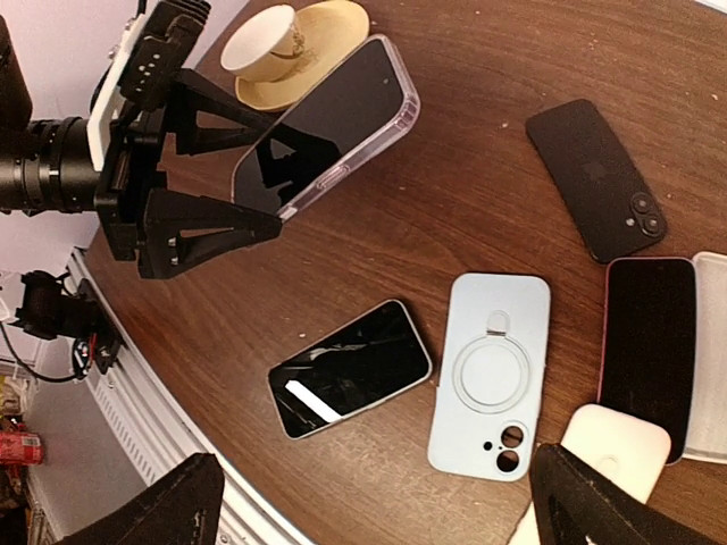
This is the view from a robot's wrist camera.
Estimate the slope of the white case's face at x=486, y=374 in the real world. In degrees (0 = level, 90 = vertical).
1 degree

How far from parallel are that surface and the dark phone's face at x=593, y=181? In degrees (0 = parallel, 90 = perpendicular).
1 degree

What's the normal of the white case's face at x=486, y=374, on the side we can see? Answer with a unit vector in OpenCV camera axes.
(-0.42, -0.28, -0.86)

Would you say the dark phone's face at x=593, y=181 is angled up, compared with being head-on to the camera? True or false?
true

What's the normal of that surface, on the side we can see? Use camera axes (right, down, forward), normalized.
(-0.41, -0.27, -0.87)

